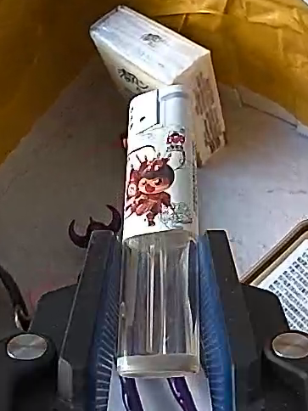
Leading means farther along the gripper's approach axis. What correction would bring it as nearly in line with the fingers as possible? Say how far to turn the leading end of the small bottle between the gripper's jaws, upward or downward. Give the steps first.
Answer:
Ends: upper [157, 86]; lower [161, 377]
Axis, lower to upper (right, down, forward): [-0.01, -0.90, 0.43]
Fingers: [0.00, -0.43, 0.91]
Result: turn it down by 39°
